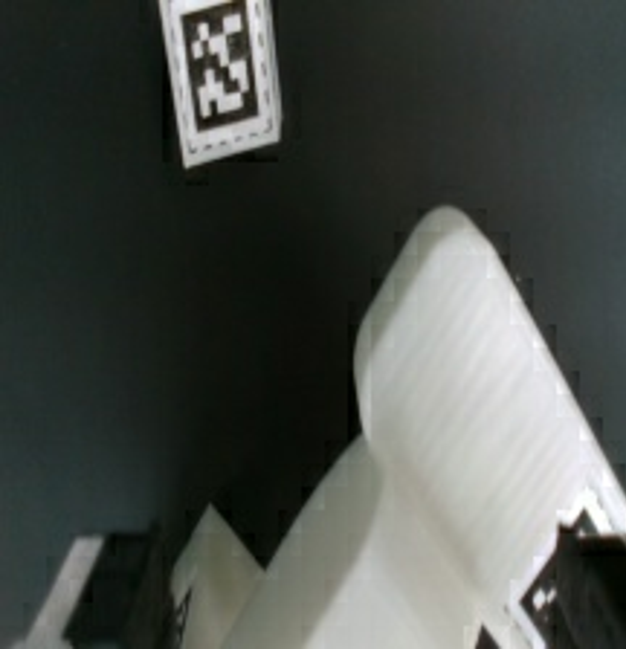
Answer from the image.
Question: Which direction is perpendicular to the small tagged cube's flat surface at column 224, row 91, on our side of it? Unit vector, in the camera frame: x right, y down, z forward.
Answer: x=0.01, y=0.34, z=-0.94

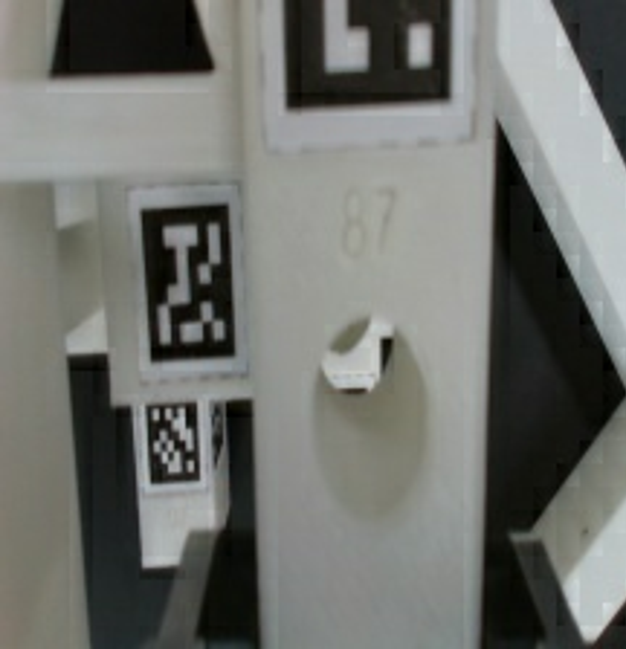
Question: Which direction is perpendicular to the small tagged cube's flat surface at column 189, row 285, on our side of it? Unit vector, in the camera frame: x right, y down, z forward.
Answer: x=-0.06, y=0.19, z=-0.98

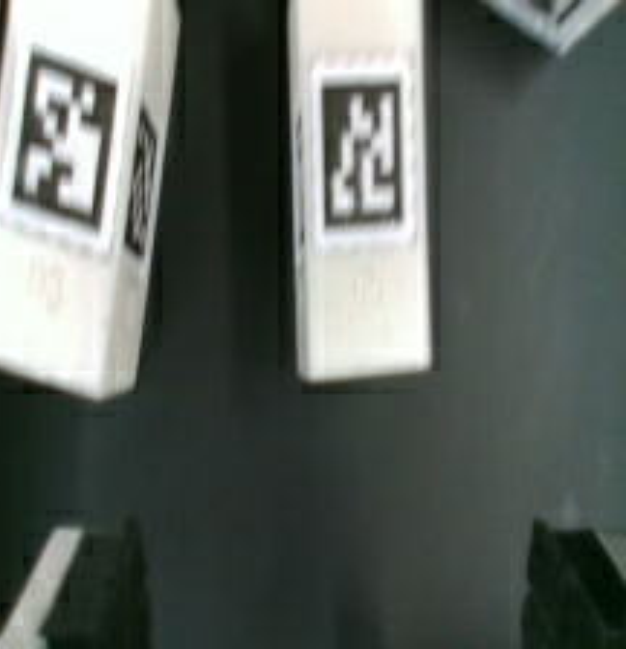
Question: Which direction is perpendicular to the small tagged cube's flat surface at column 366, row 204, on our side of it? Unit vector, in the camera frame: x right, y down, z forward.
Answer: x=0.09, y=-0.04, z=-1.00

